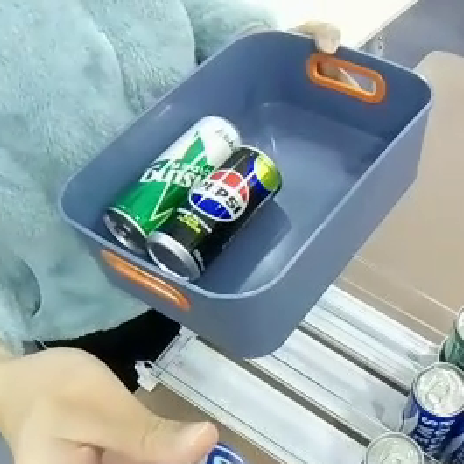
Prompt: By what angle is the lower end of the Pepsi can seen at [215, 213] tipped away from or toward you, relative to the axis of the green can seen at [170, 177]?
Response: Away by 3 degrees.

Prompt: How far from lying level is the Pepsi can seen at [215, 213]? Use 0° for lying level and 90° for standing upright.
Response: 1 degree.

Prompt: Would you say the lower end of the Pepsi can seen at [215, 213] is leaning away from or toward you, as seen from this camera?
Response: Toward.

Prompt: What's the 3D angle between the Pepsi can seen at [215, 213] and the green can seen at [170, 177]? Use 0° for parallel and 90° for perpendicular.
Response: 3 degrees.

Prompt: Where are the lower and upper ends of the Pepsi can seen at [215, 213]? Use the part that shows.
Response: [162, 270] and [270, 158]

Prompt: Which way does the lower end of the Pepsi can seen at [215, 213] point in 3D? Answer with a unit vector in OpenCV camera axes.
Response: [-0.62, 0.67, -0.41]

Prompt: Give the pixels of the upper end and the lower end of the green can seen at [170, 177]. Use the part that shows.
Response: [228, 120] and [114, 236]

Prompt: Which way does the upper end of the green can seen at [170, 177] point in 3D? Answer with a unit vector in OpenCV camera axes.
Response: [0.59, -0.67, 0.45]

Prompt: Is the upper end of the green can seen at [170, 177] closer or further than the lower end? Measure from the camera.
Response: Further.

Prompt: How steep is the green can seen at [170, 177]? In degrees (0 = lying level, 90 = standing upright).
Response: 0 degrees.

